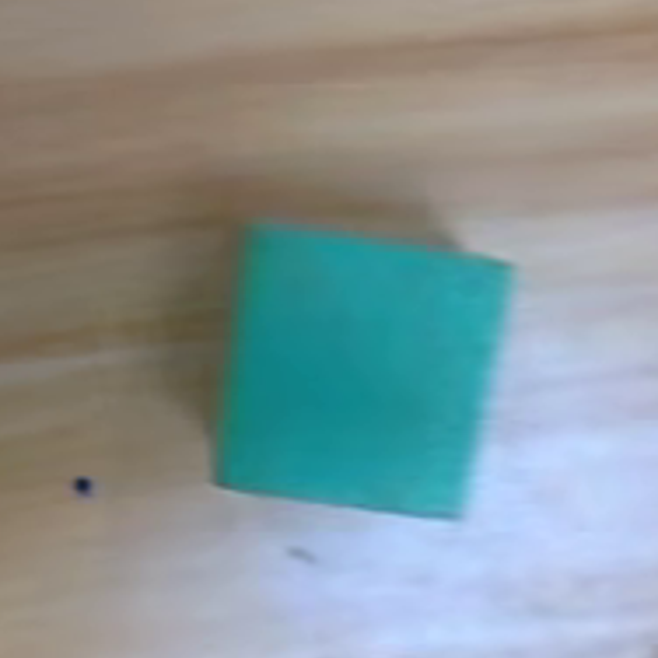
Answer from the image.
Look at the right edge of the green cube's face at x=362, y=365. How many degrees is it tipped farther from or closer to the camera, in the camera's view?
farther from the camera by 7°
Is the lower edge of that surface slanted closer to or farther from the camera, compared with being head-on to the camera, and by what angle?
farther from the camera by 7°
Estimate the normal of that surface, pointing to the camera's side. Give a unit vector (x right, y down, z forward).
(0.09, 0.10, -0.99)
